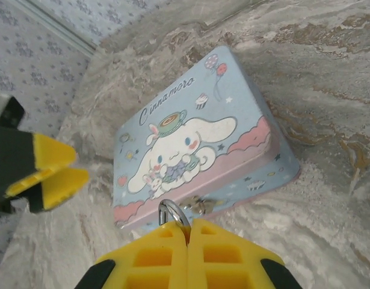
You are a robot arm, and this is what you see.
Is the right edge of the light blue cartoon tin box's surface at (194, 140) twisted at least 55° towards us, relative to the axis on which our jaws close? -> no
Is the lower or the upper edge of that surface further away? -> the upper edge
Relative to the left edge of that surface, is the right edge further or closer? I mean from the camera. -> closer
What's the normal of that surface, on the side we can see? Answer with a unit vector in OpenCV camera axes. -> (-0.63, -0.36, -0.69)
